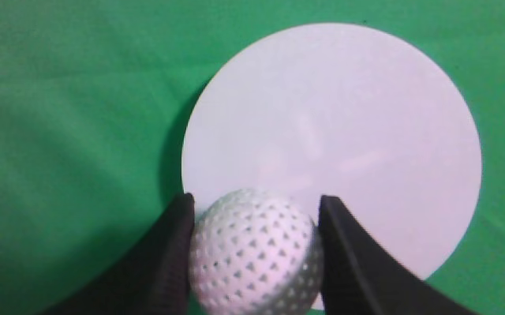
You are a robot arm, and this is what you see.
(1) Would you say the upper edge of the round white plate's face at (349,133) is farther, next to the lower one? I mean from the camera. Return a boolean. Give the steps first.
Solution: Normal (right, down, forward): x=-0.18, y=0.23, z=-0.96
Result: False
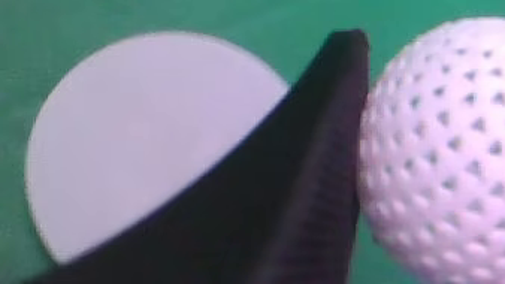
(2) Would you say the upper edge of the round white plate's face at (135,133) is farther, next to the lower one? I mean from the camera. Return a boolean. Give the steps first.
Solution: Normal (right, down, forward): x=-0.32, y=0.31, z=-0.89
Result: False
